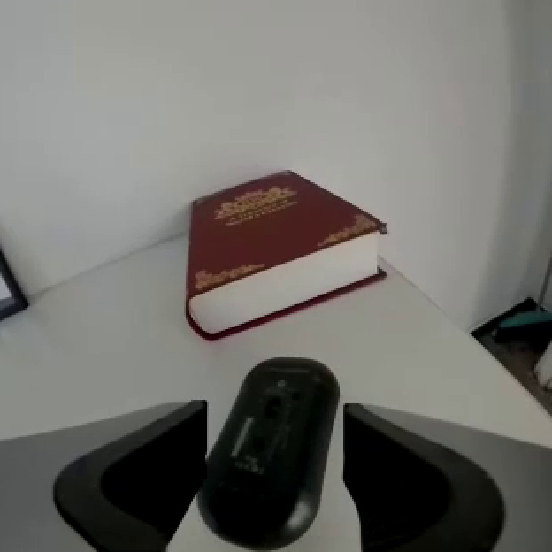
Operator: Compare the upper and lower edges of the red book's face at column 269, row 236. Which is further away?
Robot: The upper edge.
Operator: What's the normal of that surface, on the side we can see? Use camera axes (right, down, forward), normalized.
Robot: x=-0.24, y=-0.79, z=-0.56
